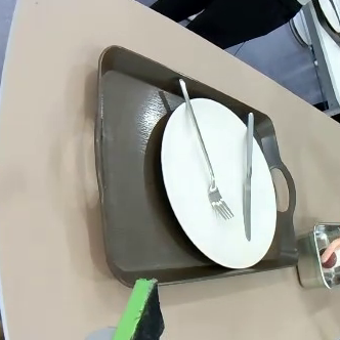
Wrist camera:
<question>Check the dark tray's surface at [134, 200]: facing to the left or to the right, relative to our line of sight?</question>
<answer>To the right</answer>
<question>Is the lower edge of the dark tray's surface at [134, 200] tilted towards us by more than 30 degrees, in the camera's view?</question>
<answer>No</answer>
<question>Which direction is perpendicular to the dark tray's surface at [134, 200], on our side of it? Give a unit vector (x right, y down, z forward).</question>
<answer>[0.62, -0.29, -0.73]</answer>
